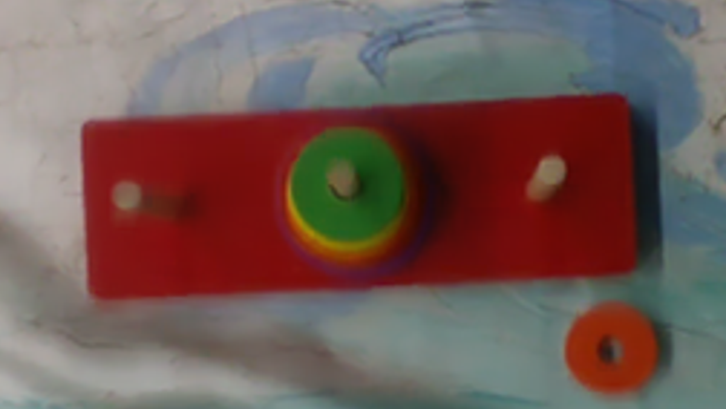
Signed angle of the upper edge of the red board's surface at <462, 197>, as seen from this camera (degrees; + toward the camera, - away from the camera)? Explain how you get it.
Normal (right, down, forward): (-0.08, -0.10, -0.99)
Result: -6
